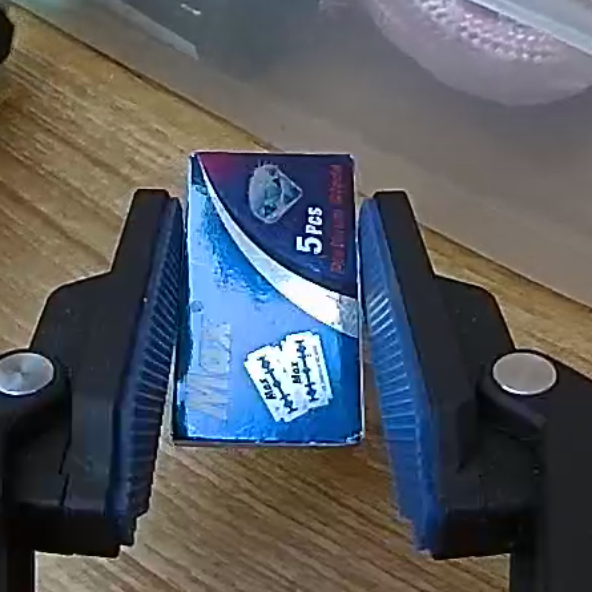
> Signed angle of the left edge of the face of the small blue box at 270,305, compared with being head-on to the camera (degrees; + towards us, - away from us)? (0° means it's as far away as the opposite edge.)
0
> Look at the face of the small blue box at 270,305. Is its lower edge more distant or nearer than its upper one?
Nearer
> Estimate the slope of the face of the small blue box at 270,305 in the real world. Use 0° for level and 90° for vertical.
10 deg
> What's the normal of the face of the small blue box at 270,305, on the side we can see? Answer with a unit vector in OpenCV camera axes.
(0.03, -0.29, -0.96)
